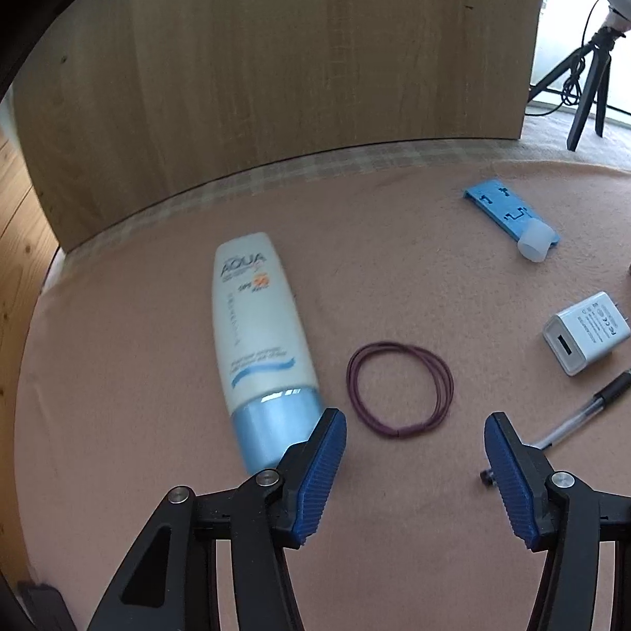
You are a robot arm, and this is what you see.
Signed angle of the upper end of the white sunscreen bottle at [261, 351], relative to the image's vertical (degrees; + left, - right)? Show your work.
Ends: upper [246, 233]; lower [290, 467]
Result: 11

